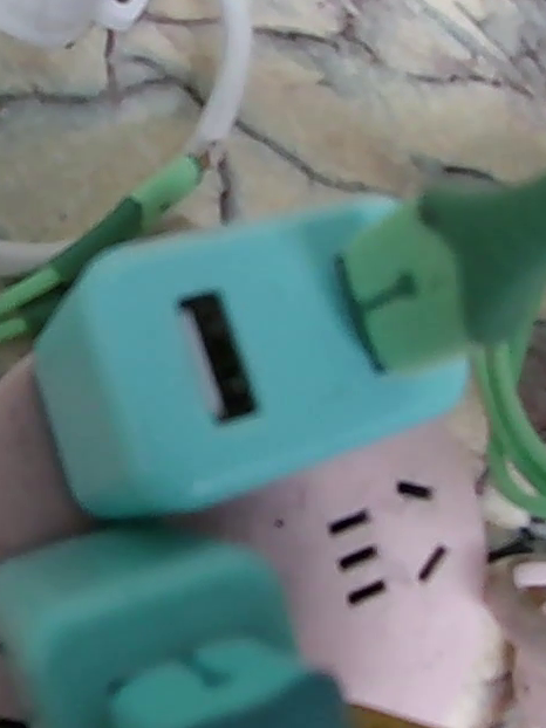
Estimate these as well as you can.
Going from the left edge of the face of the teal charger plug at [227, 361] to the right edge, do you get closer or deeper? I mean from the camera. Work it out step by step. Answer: Normal (right, down, forward): (0.23, -0.08, -0.97)
Result: deeper
